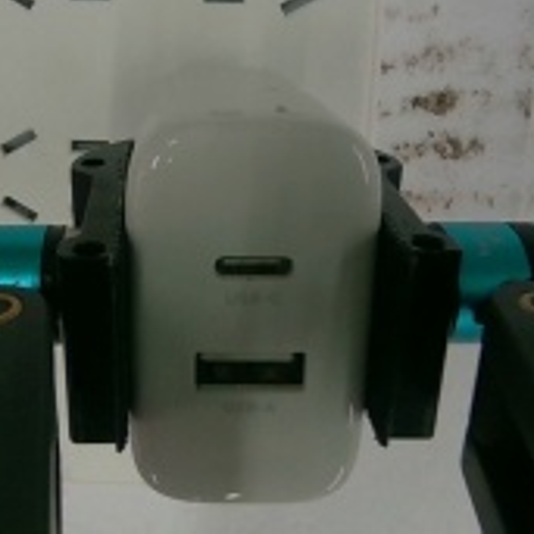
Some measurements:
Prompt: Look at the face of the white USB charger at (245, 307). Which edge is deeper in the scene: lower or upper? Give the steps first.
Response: Normal (right, down, forward): (0.15, 0.37, -0.92)
Result: lower

